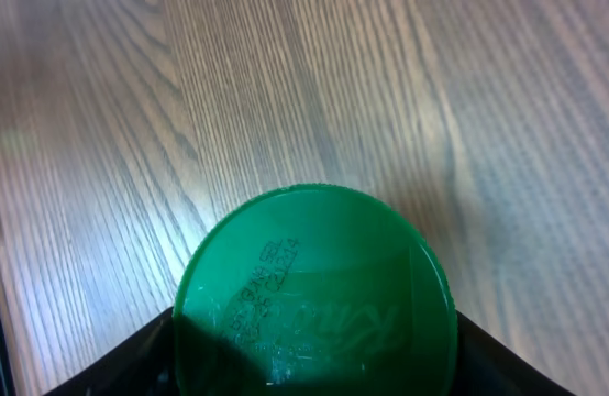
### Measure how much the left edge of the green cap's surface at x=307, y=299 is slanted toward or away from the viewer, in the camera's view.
Away from the viewer by 5°

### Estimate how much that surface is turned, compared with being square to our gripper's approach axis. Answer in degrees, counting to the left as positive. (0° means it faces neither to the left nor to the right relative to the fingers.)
4

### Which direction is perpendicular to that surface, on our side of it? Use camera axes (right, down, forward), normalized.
(-0.10, -0.17, -0.98)

